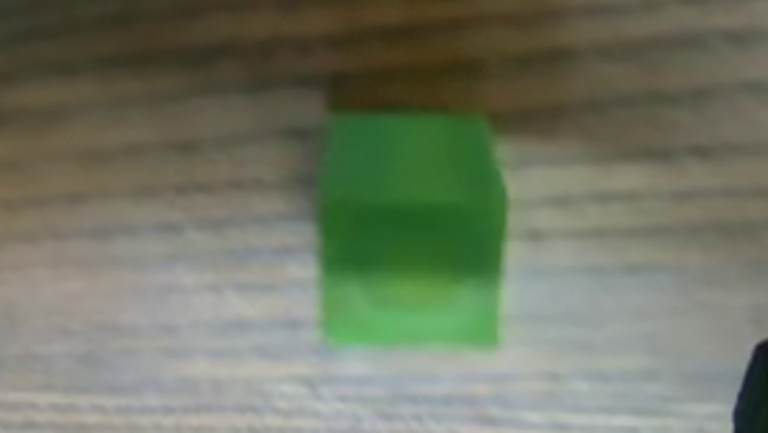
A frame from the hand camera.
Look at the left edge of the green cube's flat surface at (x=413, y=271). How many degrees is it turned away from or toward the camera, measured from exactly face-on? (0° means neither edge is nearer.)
4° toward.
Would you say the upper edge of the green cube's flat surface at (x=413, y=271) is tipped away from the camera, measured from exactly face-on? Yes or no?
No.
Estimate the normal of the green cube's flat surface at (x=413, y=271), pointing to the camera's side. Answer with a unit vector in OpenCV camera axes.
[0.03, 0.47, -0.88]
